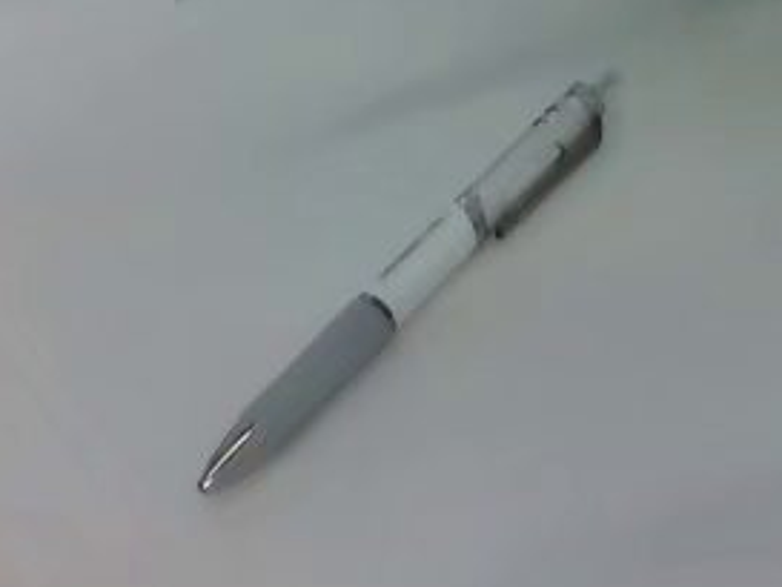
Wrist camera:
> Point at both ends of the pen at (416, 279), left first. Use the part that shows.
(198, 487) and (623, 82)
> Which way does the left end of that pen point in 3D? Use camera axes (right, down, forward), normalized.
(-0.66, 0.63, -0.41)
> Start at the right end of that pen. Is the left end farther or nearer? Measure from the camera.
nearer
